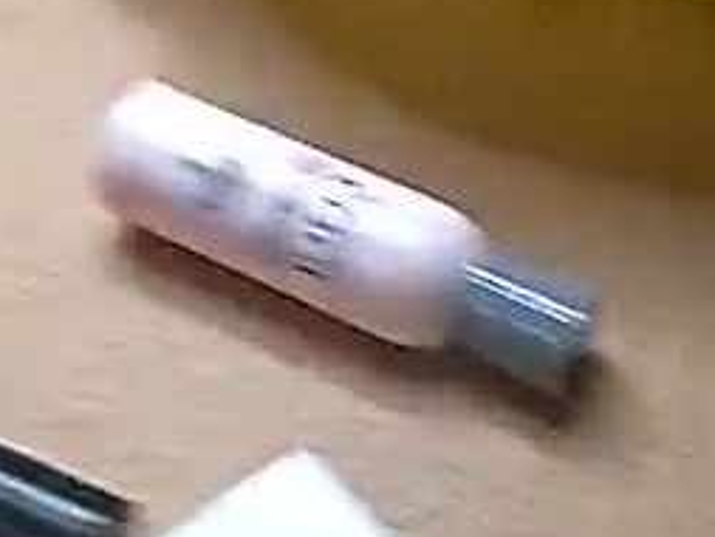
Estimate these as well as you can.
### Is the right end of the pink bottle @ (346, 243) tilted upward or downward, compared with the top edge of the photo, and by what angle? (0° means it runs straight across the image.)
Downward by 25°

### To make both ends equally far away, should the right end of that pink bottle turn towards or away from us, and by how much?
Turn it away from us by 13°

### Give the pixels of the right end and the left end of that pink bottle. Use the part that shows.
(591, 359) and (99, 131)

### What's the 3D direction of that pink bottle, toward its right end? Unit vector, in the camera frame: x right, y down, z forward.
x=0.89, y=0.41, z=-0.21

